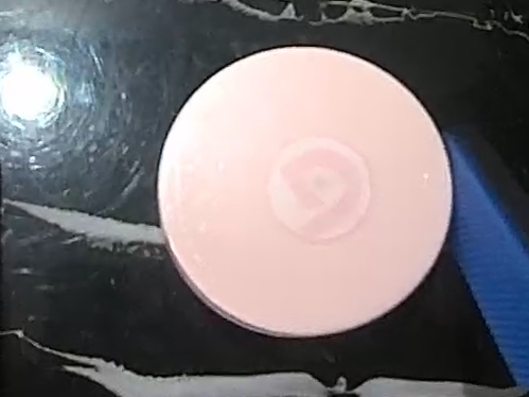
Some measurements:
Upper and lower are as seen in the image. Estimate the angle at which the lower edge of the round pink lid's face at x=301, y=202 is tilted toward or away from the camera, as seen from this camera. 7 degrees toward the camera
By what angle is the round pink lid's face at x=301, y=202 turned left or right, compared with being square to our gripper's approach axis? 0 degrees
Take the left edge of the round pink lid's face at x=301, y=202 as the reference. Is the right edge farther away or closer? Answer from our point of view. farther away
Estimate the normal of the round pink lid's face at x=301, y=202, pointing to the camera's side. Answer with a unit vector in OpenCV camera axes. [0.10, -0.13, -0.99]
